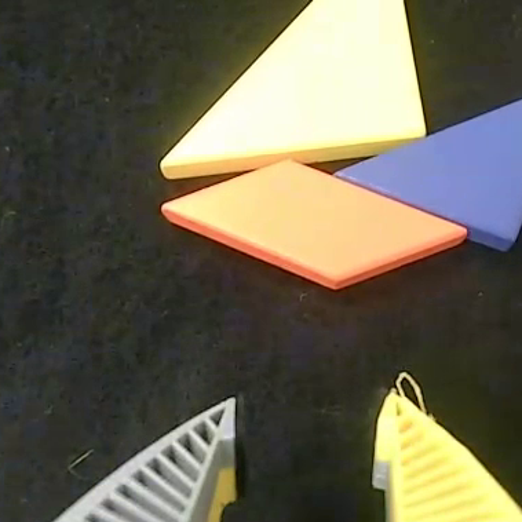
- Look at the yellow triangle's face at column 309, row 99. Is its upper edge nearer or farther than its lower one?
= Farther.
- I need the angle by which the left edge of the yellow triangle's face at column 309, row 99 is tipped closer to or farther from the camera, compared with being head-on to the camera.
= 1 degree farther from the camera.
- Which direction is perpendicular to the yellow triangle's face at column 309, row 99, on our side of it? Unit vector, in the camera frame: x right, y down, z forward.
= (-0.08, -0.34, -0.94)
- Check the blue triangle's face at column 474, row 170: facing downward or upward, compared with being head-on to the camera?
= Upward.
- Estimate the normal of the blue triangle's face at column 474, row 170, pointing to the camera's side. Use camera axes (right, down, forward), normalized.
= (-0.09, -0.44, -0.89)
